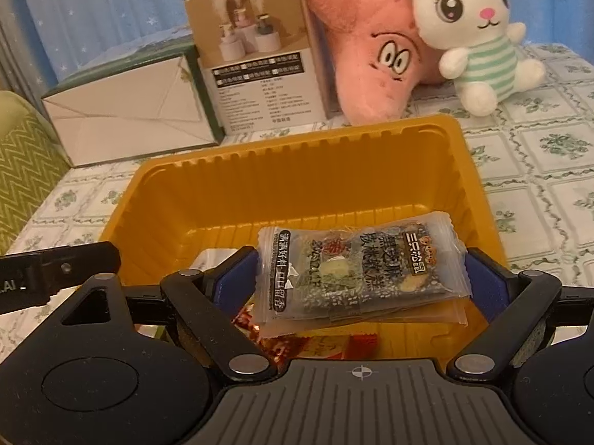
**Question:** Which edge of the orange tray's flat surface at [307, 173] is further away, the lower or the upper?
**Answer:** the lower edge

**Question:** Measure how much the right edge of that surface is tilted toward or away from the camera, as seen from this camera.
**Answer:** 10° toward the camera

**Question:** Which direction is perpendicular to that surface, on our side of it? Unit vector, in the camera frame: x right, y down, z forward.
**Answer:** [-0.18, 0.57, -0.80]

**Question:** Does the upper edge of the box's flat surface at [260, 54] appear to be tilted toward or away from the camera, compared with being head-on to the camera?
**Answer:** toward the camera

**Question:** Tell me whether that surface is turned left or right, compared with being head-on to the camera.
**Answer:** left

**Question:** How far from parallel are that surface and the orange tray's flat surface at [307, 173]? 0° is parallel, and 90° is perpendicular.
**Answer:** 9°

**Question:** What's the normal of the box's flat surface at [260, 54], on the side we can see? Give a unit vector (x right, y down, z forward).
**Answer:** [-0.14, 0.68, -0.72]

